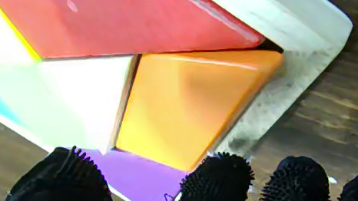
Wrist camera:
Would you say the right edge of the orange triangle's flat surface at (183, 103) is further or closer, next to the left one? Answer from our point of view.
closer
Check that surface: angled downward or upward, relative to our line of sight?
down
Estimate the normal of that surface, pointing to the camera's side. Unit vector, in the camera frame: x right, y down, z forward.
[-0.49, 0.66, -0.57]
